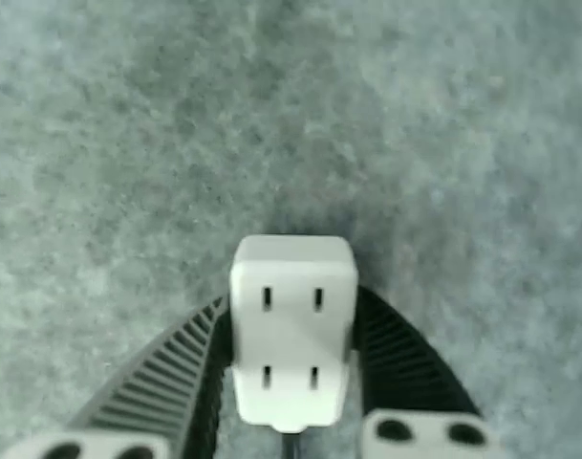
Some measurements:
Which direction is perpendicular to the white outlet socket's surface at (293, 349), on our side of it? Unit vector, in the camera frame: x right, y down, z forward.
(0.03, 0.34, -0.94)
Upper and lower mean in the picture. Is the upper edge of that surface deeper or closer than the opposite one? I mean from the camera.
closer
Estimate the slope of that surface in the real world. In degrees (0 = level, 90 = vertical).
5°
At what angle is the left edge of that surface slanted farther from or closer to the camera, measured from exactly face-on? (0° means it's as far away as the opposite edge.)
2° closer
